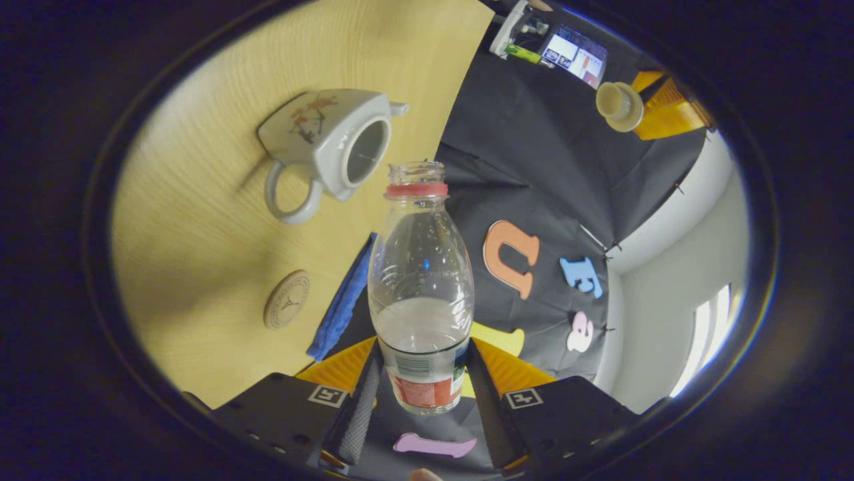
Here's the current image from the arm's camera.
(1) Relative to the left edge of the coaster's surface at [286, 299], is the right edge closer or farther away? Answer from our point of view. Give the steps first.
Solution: Normal (right, down, forward): x=0.90, y=0.43, z=-0.02
Result: Farther away
